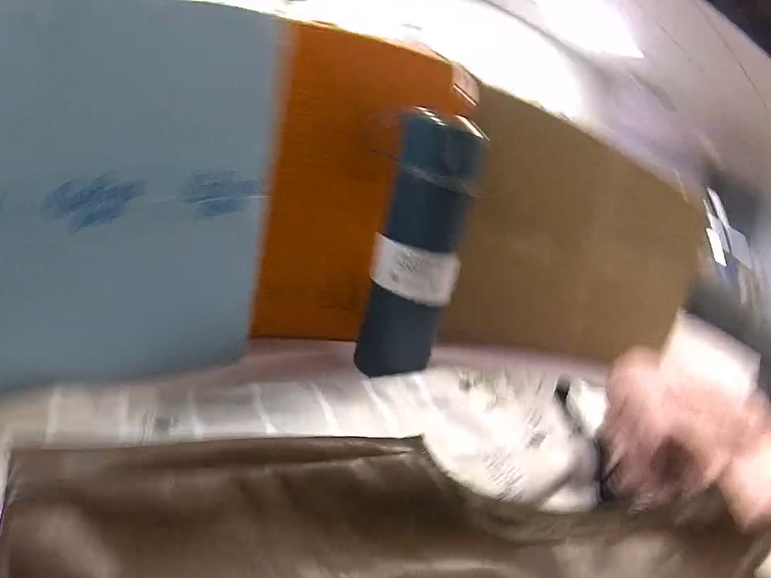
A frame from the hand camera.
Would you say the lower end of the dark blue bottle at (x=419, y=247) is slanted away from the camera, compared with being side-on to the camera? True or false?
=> True.
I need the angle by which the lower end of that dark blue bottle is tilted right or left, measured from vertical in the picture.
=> 14 degrees left.
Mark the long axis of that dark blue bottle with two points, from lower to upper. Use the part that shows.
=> (x=383, y=381) and (x=448, y=113)
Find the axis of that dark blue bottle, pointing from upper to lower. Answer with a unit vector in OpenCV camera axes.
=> [-0.25, 0.94, 0.24]
